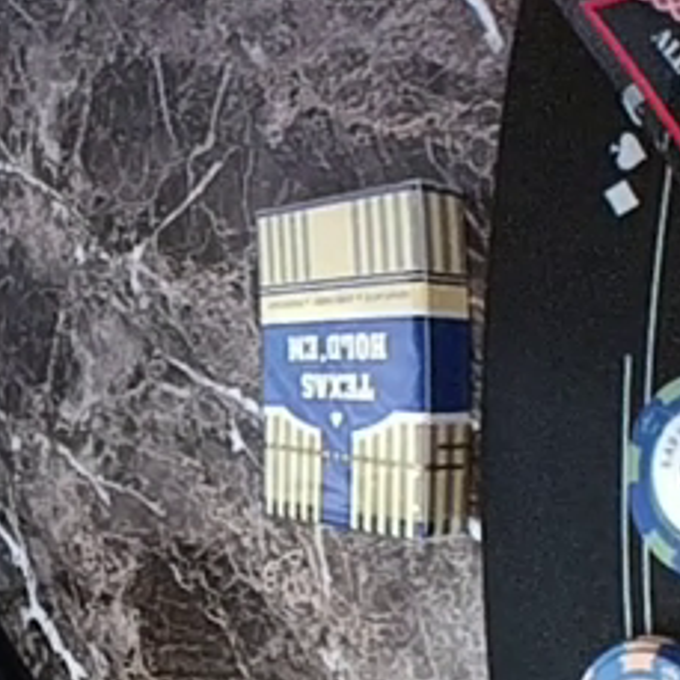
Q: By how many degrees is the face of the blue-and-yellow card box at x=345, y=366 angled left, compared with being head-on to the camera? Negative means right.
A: 43
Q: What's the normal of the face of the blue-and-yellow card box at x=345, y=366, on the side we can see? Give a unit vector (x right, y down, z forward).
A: (-0.69, -0.01, -0.72)
